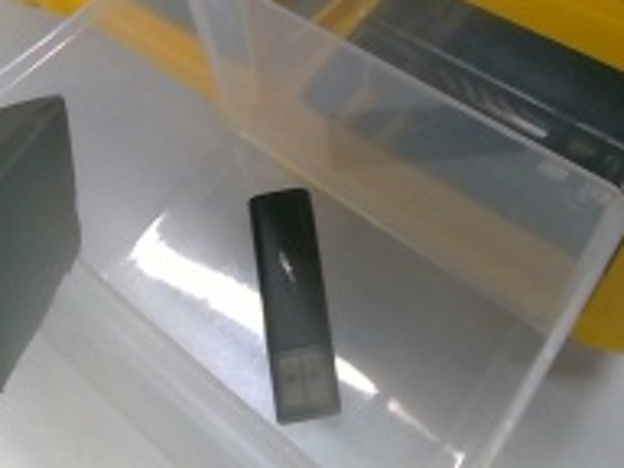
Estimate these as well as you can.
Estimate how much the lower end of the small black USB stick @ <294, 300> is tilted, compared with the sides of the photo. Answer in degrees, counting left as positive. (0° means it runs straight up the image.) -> -8
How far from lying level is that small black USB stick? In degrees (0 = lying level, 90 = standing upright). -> 3 degrees
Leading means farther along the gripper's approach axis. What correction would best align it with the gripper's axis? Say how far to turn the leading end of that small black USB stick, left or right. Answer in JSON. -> {"turn": "right", "degrees": 12}
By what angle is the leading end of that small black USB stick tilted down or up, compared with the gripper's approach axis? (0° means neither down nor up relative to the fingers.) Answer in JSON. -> {"direction": "up", "degrees": 35}
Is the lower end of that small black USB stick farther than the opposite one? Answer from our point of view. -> No
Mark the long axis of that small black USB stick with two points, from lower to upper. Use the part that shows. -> <311, 419> and <278, 191>
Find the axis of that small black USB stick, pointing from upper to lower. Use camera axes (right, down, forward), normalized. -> (0.16, 0.90, -0.41)
